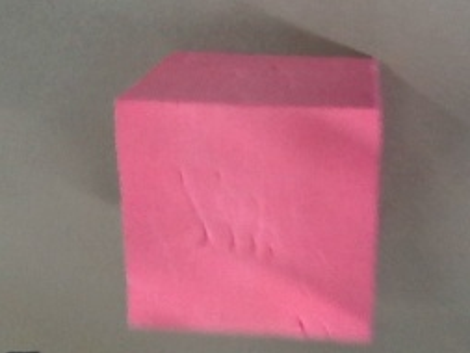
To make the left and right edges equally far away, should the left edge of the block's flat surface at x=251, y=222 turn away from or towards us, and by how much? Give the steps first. Normal (right, down, forward): (-0.16, 0.35, -0.92)
Result: turn it 8 degrees towards us
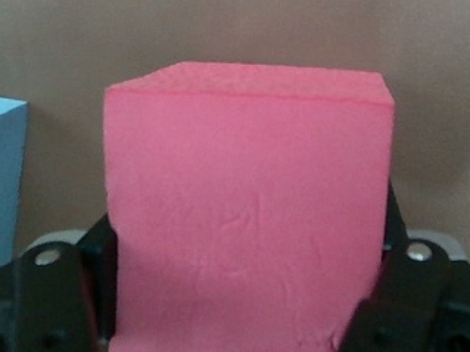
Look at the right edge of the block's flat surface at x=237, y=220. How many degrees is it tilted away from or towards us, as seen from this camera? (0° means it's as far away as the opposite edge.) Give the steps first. Normal (right, down, forward): (-0.18, 0.38, -0.91)
Result: 11 degrees towards
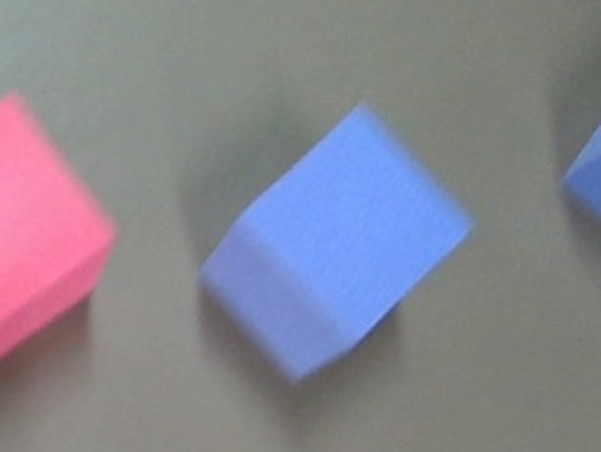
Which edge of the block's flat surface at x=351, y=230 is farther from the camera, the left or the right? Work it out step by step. Normal (right, down, forward): (0.32, -0.34, -0.89)
Result: right
